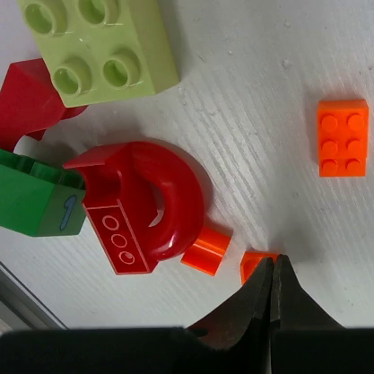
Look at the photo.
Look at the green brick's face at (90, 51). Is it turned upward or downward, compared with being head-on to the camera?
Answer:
Down
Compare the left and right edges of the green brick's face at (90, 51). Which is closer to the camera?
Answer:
The right edge
